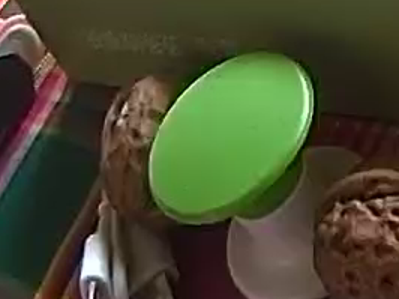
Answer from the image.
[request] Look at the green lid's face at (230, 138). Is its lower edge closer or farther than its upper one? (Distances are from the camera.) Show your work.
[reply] Normal (right, down, forward): [-0.53, -0.59, -0.60]
Result: closer
